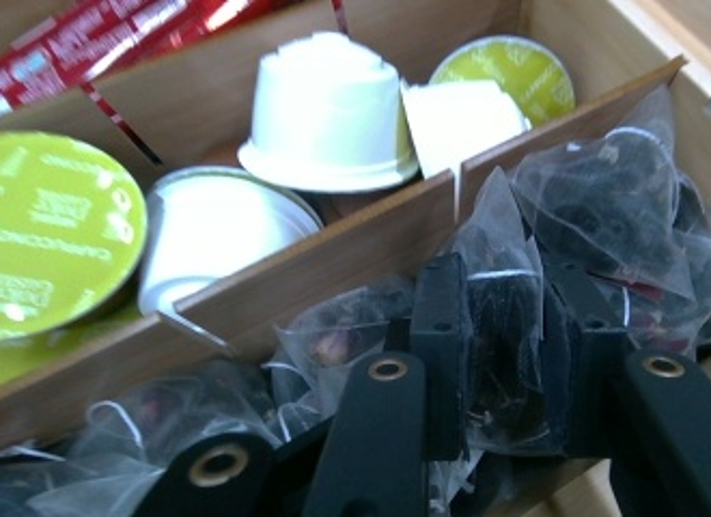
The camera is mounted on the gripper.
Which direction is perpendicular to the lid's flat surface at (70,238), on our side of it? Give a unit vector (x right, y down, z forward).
(0.12, -0.34, -0.93)

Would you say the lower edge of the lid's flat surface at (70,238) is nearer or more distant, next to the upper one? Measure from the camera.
Nearer.

